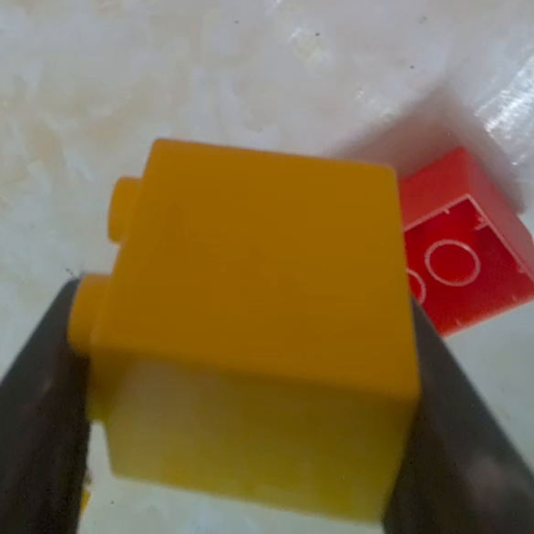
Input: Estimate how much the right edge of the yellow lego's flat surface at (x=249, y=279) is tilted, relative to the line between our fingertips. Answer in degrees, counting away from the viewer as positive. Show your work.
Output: Normal (right, down, forward): x=0.09, y=-0.44, z=-0.90
Line between the fingertips: x=1.00, y=-0.01, z=0.07
Result: 2
